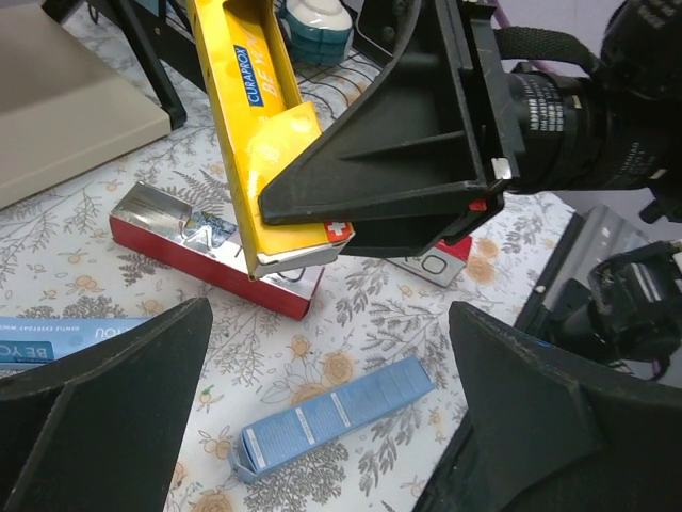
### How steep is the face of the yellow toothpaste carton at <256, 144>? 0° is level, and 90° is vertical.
19°

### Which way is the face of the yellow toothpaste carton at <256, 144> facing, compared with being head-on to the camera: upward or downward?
Up

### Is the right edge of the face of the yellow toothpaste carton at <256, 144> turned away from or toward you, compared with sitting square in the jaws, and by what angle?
9° away

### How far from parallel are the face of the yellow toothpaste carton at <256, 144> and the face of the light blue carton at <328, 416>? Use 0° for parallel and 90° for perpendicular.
19°

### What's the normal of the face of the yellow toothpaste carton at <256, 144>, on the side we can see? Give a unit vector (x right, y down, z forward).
x=0.17, y=-0.30, z=-0.94

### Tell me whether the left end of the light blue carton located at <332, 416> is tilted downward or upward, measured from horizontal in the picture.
Down

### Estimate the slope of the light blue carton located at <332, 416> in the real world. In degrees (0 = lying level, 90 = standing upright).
0°

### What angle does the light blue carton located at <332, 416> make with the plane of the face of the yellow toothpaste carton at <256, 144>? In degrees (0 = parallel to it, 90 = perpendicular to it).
14°

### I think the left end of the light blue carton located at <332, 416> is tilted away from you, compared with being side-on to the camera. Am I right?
Nope

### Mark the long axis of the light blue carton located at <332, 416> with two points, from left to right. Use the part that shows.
<230, 463> and <426, 372>

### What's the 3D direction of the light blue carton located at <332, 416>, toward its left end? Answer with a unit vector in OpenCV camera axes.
x=-0.85, y=0.22, z=-0.48

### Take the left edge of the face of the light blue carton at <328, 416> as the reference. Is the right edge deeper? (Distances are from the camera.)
Yep

